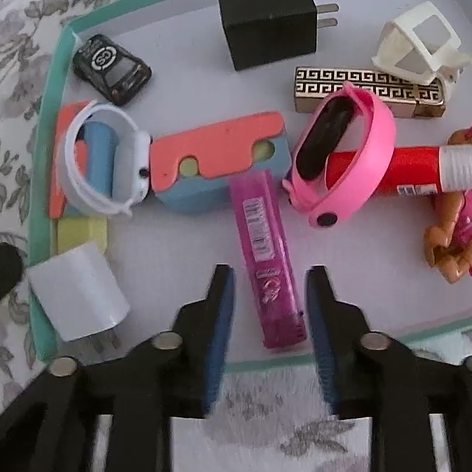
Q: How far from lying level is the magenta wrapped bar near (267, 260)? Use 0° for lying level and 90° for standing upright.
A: 14°
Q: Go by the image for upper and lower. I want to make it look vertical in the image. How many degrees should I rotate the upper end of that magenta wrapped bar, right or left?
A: Turn it 11° right
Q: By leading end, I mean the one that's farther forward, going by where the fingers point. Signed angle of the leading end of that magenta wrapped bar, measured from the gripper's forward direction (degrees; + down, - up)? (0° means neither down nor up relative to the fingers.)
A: -71
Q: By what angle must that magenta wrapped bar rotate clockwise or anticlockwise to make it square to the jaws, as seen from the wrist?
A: Turn it 12° clockwise
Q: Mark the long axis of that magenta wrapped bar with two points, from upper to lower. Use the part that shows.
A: (250, 171) and (285, 349)
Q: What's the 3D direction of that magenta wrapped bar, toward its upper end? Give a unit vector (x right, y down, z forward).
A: [-0.19, -0.98, -0.05]
